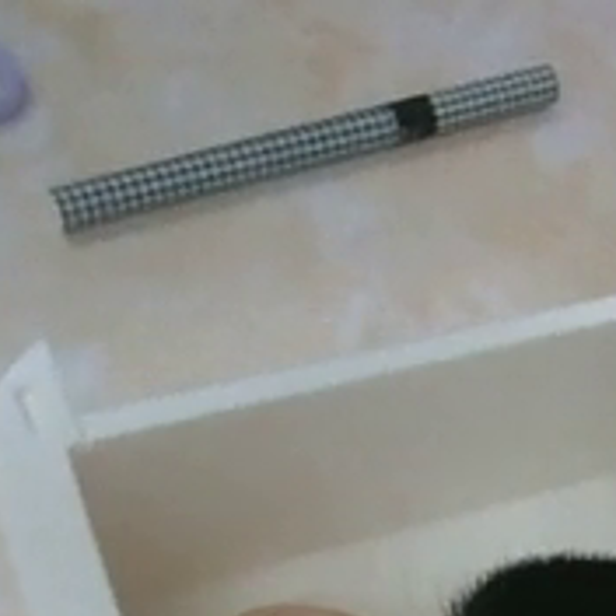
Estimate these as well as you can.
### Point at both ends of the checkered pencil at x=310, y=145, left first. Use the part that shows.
x=56, y=211 and x=558, y=82

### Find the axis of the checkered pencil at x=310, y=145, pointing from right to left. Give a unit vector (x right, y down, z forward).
x=-0.91, y=0.29, z=-0.30

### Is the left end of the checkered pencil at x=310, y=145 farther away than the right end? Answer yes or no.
no

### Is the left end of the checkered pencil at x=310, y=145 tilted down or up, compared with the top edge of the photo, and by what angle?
14 deg down

